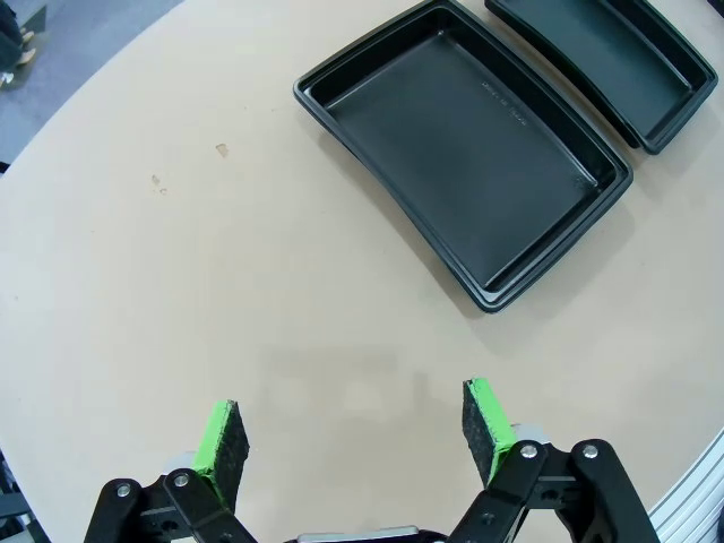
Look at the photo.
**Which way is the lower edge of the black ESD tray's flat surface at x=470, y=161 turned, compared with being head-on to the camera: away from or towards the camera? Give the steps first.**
Normal (right, down, forward): x=-0.09, y=-0.15, z=-0.98
Result: towards

